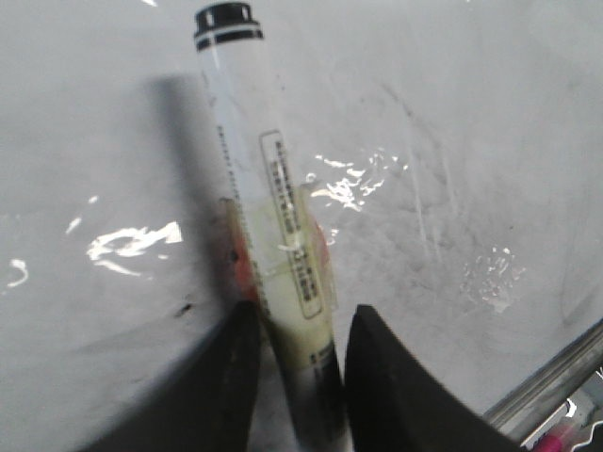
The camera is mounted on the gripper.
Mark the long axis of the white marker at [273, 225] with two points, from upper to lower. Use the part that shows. [213, 5] and [334, 450]
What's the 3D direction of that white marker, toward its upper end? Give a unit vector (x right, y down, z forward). (-0.24, -0.94, -0.25)
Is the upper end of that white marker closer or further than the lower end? closer
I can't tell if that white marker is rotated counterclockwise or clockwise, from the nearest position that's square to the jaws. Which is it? counterclockwise
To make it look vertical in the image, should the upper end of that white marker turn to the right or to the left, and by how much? turn it 15 degrees to the right
